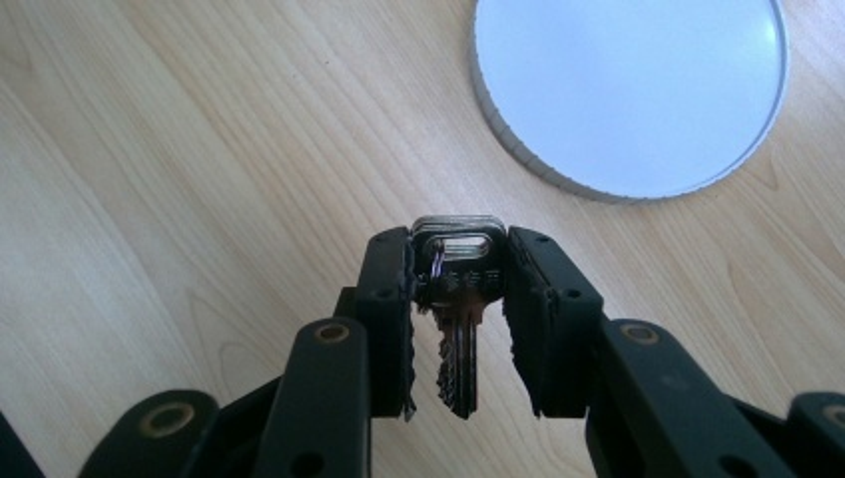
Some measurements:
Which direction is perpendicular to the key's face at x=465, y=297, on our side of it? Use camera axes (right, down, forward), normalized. (0.08, -0.01, -1.00)
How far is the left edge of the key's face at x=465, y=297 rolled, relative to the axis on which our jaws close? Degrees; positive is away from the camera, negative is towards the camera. -4
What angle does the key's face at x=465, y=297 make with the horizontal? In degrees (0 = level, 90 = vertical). 5°.
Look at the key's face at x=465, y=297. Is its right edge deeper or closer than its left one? Deeper.
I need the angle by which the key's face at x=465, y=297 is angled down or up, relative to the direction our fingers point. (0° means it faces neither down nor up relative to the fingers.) 18° up.
